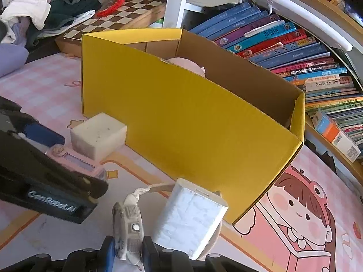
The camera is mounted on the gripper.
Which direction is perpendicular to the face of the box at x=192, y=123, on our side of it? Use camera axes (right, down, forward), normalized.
x=-0.53, y=0.39, z=-0.75
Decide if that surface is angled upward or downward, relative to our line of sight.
downward
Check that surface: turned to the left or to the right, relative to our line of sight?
to the left
